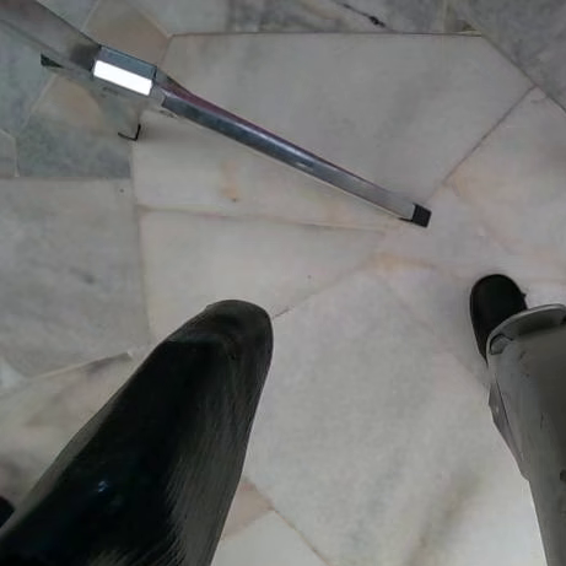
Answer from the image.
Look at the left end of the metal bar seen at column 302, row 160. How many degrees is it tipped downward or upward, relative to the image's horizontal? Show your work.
Ends: left column 155, row 90; right column 429, row 220
Result: 25 degrees upward.
